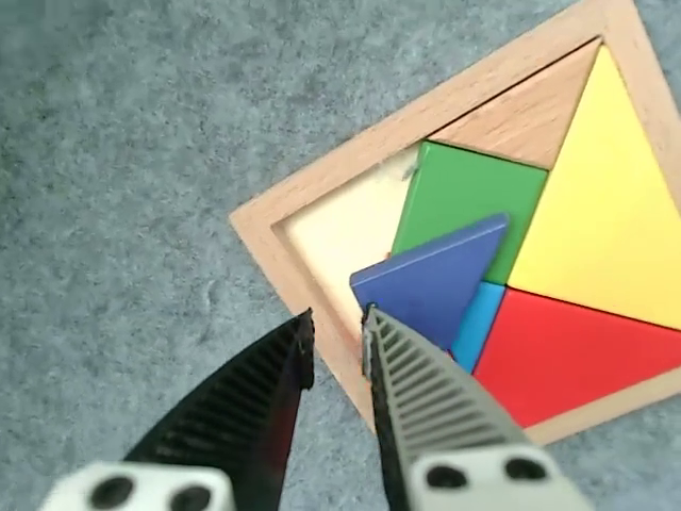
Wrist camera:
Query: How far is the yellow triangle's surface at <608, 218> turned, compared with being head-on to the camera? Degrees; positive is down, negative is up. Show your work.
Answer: Normal (right, down, forward): [-0.07, 0.29, -0.95]
Result: 15
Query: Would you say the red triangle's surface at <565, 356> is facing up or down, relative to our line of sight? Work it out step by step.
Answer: Normal (right, down, forward): [-0.09, 0.33, -0.94]
Result: down
